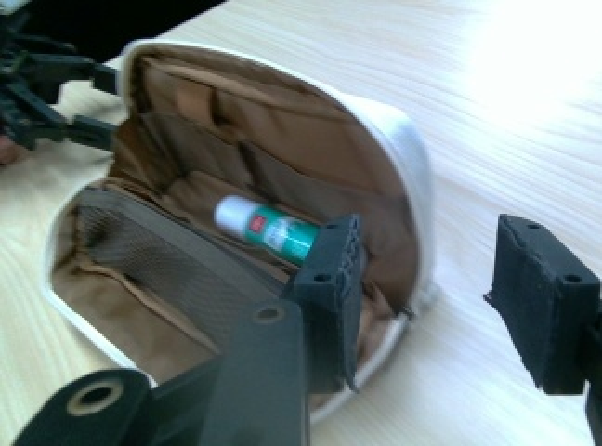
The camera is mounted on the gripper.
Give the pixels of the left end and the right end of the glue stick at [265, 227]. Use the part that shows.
[217, 207] and [310, 246]

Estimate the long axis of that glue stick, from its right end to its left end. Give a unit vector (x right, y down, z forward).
(-0.76, -0.31, 0.57)

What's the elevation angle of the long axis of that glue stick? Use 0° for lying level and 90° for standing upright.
2 degrees

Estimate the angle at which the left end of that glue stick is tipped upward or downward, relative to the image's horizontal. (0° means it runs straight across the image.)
Upward by 23 degrees

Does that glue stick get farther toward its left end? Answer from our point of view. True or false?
True

